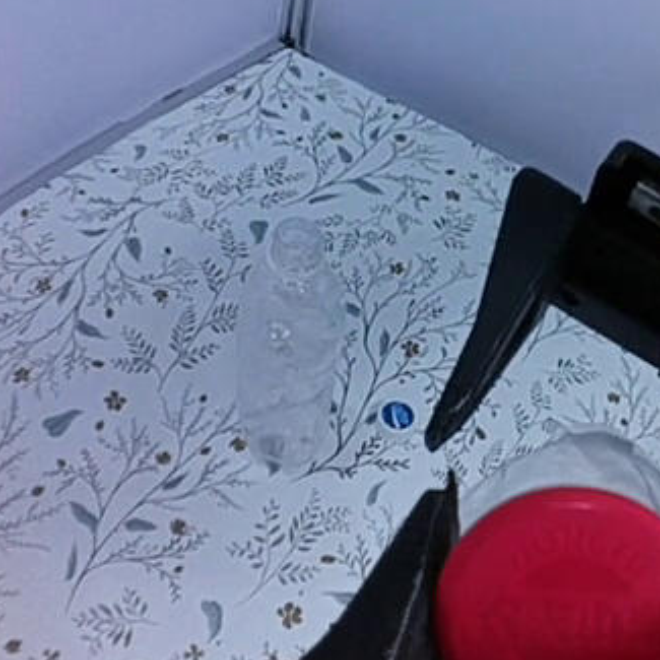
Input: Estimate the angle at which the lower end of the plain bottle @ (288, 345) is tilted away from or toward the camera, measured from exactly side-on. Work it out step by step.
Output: Ends: lower (290, 472); upper (293, 218)
Axis, upper to lower (right, down, forward): x=0.02, y=0.79, z=-0.62
Result: Toward by 38°.
